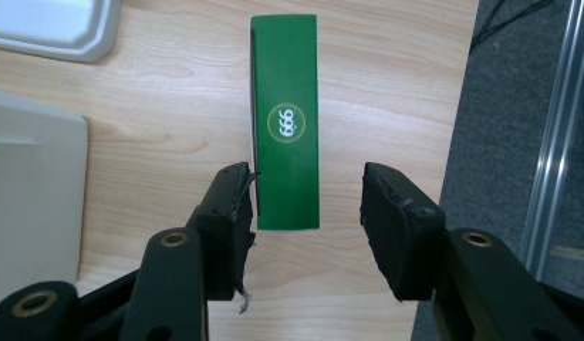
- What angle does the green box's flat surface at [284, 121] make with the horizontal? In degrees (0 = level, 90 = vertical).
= 2 deg
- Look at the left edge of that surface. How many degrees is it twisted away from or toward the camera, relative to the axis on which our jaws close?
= 2 deg away
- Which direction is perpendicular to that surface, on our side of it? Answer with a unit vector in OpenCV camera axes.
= [0.01, 0.06, -1.00]
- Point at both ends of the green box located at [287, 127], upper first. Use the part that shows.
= [282, 15] and [292, 229]
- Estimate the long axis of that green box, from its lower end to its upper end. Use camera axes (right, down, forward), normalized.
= [-0.04, -1.00, -0.06]
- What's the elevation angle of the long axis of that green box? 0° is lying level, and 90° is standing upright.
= 0 deg
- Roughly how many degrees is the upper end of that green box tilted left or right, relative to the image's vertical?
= 2 deg left
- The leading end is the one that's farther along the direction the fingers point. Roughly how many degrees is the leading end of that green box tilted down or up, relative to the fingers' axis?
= 75 deg up
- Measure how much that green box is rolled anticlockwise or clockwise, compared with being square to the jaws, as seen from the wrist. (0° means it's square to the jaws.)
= 3 deg anticlockwise
